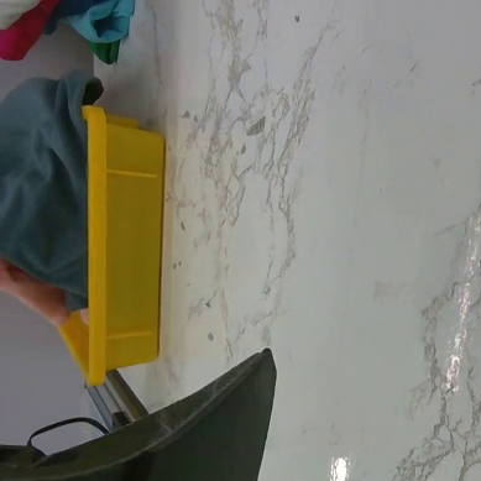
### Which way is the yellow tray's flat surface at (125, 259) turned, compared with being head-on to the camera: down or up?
down

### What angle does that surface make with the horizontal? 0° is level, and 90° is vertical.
77°

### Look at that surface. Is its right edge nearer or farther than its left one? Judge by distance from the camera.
farther

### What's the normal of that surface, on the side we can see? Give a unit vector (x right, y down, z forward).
x=0.61, y=0.16, z=-0.78

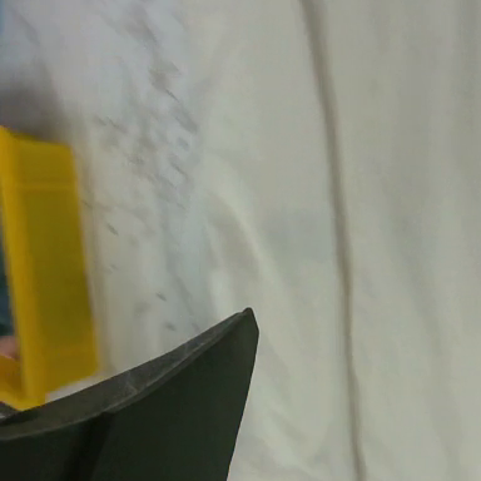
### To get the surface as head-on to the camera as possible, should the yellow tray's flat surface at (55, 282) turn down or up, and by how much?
turn it up by 4°

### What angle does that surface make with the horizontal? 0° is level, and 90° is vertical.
78°

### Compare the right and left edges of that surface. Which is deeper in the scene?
right

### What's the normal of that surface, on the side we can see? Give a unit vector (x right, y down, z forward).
x=0.81, y=0.02, z=-0.59

